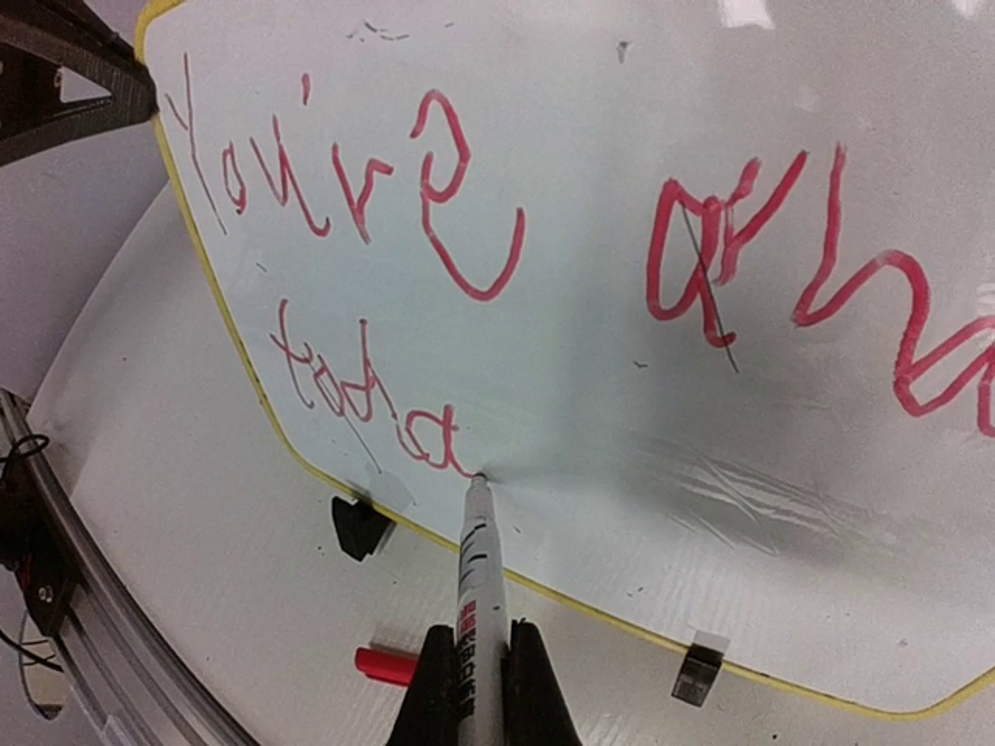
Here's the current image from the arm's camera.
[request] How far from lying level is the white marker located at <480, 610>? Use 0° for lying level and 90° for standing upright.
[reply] 47°
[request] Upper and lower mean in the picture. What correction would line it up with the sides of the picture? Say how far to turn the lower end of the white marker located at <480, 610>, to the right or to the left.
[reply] Turn it left by 1°
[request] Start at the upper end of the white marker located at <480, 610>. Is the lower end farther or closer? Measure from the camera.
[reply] Closer
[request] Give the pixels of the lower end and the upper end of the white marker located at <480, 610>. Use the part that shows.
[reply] <482, 745> and <479, 474>
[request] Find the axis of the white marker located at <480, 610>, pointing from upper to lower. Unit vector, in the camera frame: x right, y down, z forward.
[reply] x=0.03, y=0.24, z=-0.97
